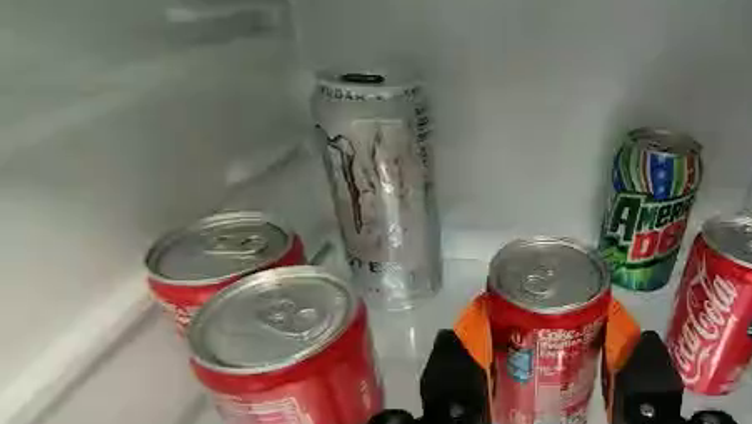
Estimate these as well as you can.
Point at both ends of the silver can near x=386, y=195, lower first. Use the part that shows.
x=405, y=308 and x=365, y=71
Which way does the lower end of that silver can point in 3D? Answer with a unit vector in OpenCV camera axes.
(0.14, 0.88, 0.45)
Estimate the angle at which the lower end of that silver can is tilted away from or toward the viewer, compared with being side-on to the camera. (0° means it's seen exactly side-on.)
26° away from the viewer
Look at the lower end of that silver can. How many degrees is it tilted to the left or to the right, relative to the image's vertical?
10° to the right
